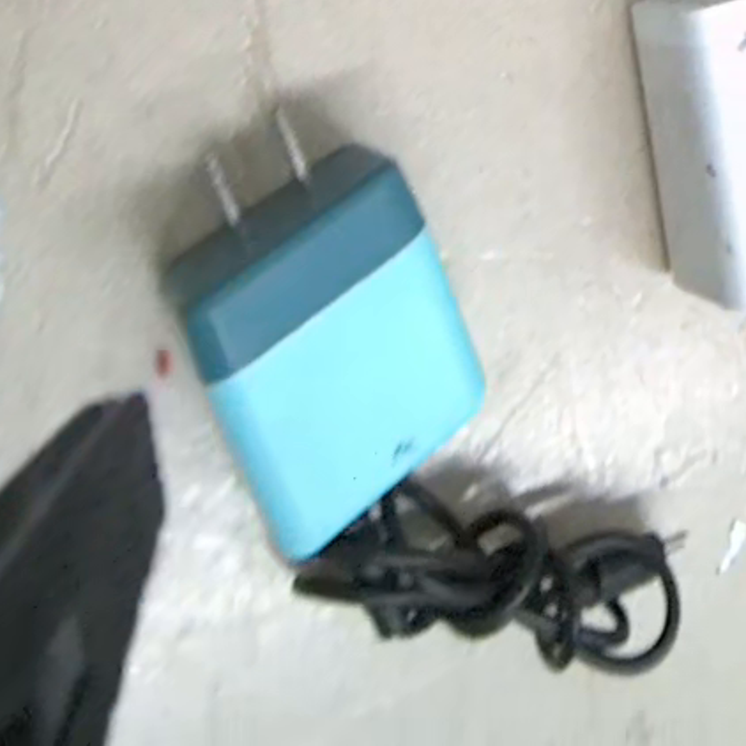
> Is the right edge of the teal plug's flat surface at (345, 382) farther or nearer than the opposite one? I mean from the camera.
Farther.
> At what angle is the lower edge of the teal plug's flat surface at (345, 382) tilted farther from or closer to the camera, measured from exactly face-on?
18° farther.
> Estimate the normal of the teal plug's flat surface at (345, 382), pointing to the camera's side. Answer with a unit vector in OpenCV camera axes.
[0.36, 0.29, -0.89]
